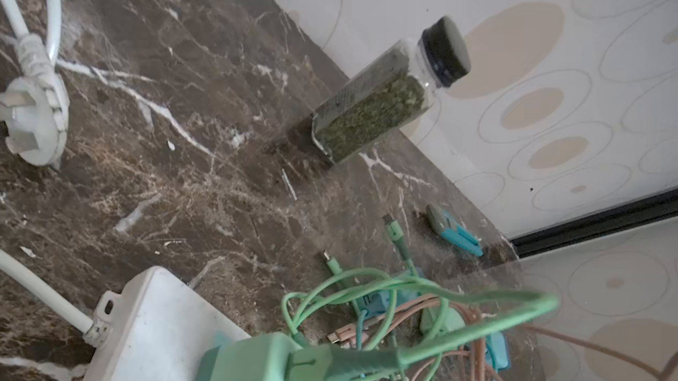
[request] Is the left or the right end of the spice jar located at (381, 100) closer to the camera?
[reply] right
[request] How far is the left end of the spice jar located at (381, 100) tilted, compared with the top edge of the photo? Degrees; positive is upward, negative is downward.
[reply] -36
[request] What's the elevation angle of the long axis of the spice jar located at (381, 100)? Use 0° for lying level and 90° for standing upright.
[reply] 88°
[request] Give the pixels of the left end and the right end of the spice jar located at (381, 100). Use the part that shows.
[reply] (316, 146) and (463, 40)
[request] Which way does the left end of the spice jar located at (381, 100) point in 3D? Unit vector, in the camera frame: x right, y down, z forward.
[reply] (-0.82, 0.42, 0.39)
